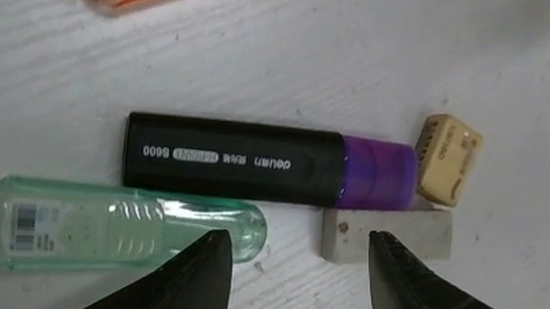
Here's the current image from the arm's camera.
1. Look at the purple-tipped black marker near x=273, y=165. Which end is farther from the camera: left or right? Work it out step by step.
Ends: left x=124, y=148; right x=416, y=182
Axis, right to left (right, down, forward): x=-0.94, y=-0.12, z=-0.31
Result: The right end.
